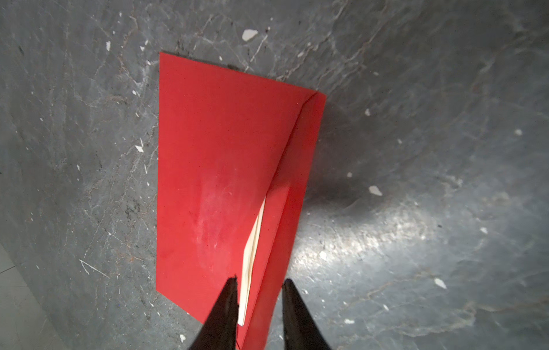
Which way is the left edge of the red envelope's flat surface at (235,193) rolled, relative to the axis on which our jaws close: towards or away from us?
away
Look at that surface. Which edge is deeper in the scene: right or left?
left
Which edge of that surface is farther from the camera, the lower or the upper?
lower
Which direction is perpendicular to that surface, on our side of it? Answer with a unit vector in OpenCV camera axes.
x=-0.34, y=0.27, z=-0.90
